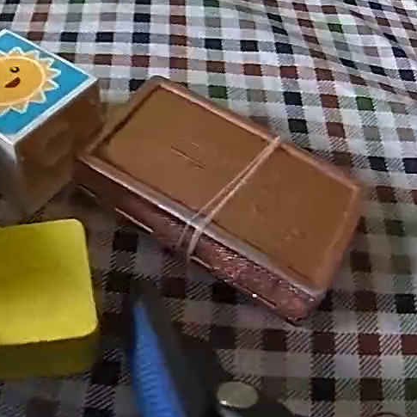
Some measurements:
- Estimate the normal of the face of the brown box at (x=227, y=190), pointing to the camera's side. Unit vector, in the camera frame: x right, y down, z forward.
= [0.16, -0.56, -0.81]
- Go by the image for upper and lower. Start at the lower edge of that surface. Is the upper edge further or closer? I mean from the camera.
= Further.
